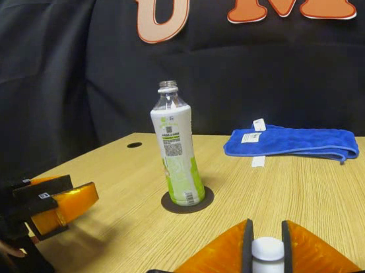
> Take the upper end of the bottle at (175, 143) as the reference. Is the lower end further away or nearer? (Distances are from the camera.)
Further away
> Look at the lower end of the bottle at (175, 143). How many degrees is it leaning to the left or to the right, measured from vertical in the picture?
11 degrees to the right
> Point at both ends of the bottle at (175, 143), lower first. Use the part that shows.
(191, 205) and (167, 80)
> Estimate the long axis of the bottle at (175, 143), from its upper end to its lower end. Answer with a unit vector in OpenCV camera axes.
x=0.15, y=0.96, z=0.22
